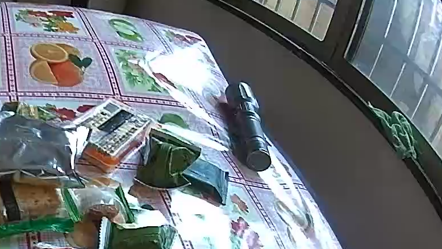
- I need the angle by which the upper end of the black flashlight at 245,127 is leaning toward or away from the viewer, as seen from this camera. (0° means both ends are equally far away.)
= 50 degrees away from the viewer.
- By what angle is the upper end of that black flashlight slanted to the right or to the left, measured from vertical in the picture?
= 14 degrees to the left.
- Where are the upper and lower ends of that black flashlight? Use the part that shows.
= 233,83 and 255,172
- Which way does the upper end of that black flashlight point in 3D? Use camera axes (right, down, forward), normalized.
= x=-0.08, y=-0.64, z=0.76
